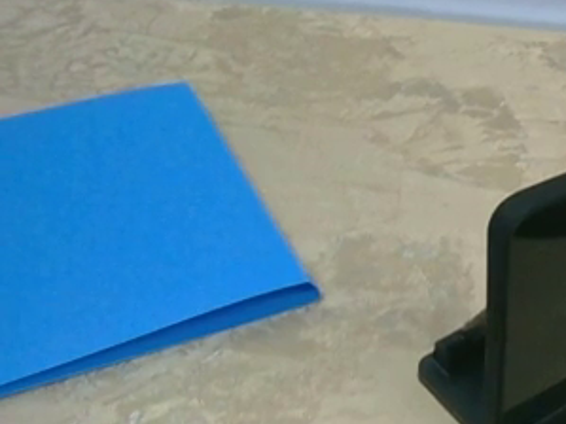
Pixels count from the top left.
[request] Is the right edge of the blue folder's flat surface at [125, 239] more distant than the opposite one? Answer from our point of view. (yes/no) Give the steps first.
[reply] Normal (right, down, forward): [-0.13, -0.63, -0.76]
Result: No.
